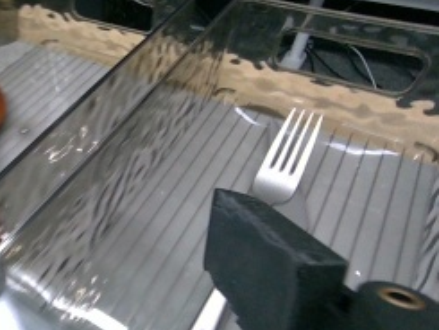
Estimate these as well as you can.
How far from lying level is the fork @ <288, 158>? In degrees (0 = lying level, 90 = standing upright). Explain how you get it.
Ends: upper <310, 112>; lower <266, 202>
Axis, lower to upper (right, down, forward): (0.35, -0.60, 0.72)
Up: (0.18, -0.69, -0.70)
Result: 2 degrees

